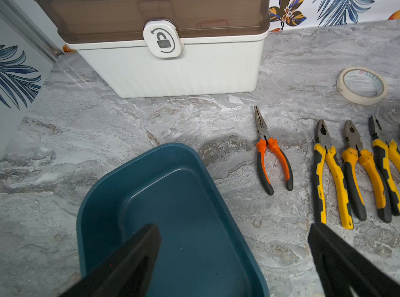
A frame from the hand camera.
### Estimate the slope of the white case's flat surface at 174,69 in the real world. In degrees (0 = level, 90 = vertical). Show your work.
Normal (right, down, forward): x=-0.04, y=0.94, z=-0.35
Up: x=-0.20, y=-0.45, z=-0.87
Result: 83 degrees.

